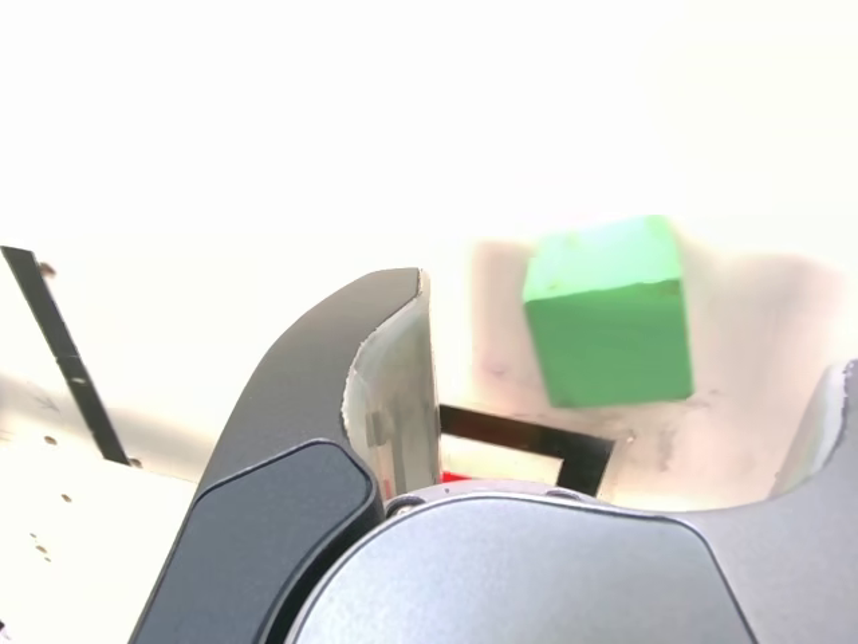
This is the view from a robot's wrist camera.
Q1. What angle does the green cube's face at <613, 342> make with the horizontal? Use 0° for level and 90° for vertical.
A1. 1 deg

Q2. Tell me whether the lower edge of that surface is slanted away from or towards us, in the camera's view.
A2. Away

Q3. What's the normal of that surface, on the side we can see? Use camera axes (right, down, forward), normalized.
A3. [-0.25, 0.55, -0.79]

